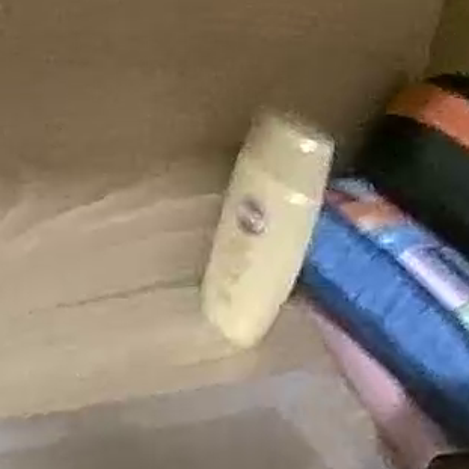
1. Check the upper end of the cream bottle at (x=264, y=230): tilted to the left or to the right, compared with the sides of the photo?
Right
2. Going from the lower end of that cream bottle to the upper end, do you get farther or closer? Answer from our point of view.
Closer
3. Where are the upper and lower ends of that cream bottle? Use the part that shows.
(x=295, y=115) and (x=228, y=344)
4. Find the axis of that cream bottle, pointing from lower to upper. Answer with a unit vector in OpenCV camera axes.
[0.27, -0.86, -0.43]
